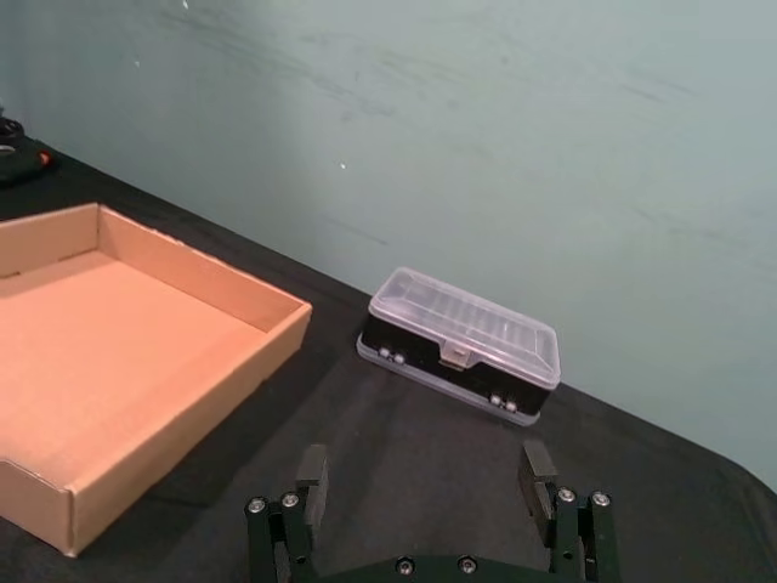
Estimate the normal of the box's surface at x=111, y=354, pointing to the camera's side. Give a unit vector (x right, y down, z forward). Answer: [0.31, -0.85, -0.43]
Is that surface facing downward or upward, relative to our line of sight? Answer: up
